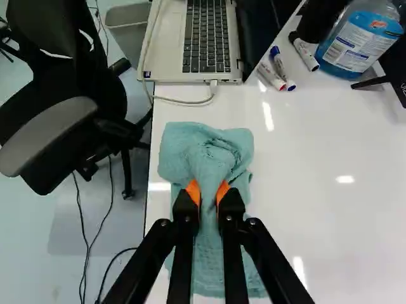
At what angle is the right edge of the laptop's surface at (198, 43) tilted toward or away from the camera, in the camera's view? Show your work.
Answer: Normal (right, down, forward): [-0.04, -0.36, -0.93]
Result: 5 deg toward
